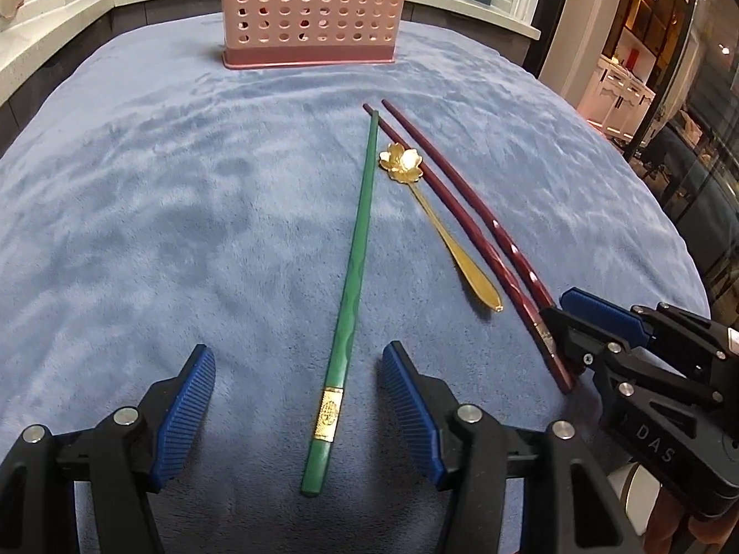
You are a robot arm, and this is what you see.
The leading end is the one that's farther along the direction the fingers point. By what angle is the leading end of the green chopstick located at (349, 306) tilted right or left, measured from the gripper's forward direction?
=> 17° right.
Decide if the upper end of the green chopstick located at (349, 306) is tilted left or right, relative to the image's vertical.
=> Right.
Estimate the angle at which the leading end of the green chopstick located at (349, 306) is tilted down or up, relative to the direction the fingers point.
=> 38° up.
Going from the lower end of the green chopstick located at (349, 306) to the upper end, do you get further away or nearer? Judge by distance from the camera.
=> Further away.
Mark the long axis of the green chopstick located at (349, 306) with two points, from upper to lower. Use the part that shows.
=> (376, 111) and (309, 497)
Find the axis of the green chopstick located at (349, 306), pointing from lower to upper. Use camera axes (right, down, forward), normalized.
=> x=0.10, y=-0.81, z=0.58
